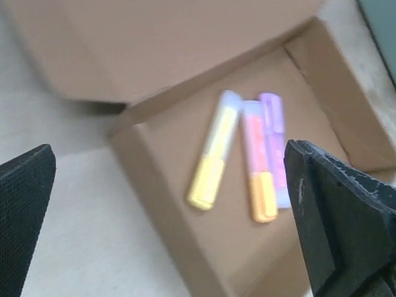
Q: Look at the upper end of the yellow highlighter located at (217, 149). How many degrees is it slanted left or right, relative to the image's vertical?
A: 17° right
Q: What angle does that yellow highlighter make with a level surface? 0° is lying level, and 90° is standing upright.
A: 3°
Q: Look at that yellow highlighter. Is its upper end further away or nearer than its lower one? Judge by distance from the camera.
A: Further away
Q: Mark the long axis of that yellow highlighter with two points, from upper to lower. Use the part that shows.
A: (234, 92) and (198, 208)
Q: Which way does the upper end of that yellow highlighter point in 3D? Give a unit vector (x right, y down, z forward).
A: (0.29, -0.86, 0.43)
